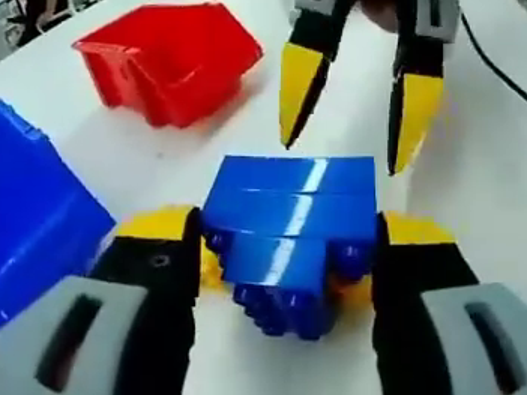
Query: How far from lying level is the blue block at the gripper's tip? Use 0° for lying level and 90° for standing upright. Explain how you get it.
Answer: Ends: left (213,170); right (374,174)
Axis, right to left (right, down, forward): [-0.98, -0.06, 0.18]
Up: [-0.19, -0.61, -0.77]
Result: 5°.
